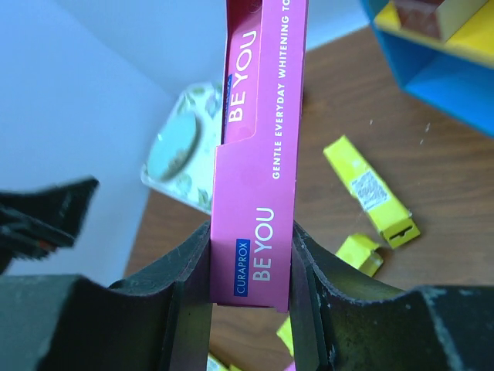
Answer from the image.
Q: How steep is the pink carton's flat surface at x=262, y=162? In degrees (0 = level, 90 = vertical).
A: 42°
